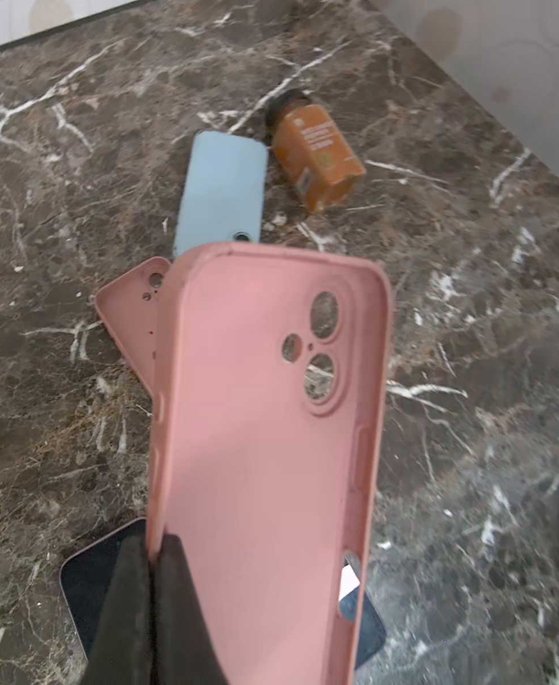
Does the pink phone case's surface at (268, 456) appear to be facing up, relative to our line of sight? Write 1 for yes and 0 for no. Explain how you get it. Normal (right, down, forward): x=0.69, y=0.12, z=-0.71
Result: 0
